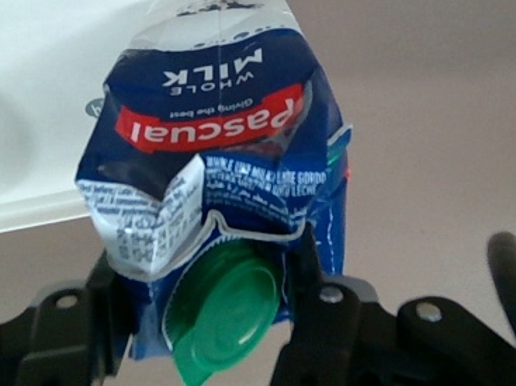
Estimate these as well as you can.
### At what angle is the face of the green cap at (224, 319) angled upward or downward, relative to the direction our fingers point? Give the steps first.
Normal (right, down, forward): (0.46, 0.42, -0.79)
Fingers: (-0.03, -0.36, 0.93)
Result: 7° down

